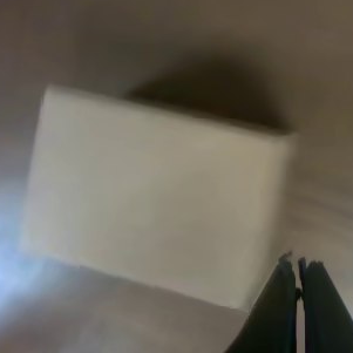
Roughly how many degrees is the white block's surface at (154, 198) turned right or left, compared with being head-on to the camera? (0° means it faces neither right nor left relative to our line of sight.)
Left by 29°.
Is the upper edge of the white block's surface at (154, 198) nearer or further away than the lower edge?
Nearer.
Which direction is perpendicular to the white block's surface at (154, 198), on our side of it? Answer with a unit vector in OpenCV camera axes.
[-0.44, 0.13, -0.89]
